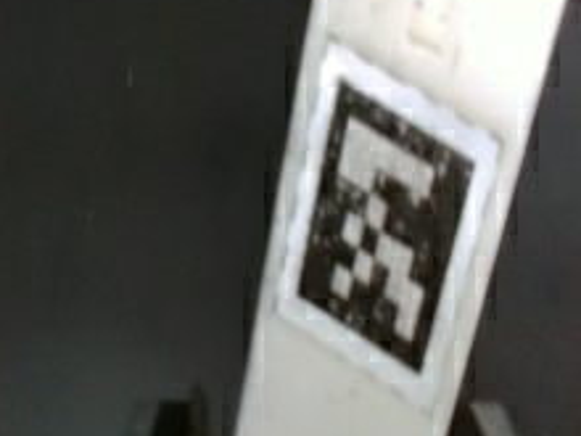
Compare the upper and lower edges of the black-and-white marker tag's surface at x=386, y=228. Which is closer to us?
the upper edge
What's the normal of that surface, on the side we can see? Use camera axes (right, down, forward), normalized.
[-0.13, 0.23, -0.96]
